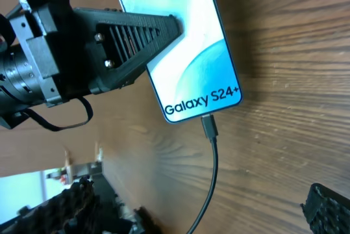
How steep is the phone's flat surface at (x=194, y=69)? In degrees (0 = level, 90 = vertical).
44 deg
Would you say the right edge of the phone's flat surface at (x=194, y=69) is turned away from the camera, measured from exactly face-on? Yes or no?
no
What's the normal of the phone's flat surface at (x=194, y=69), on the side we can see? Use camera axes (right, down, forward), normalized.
x=-0.27, y=0.28, z=-0.92
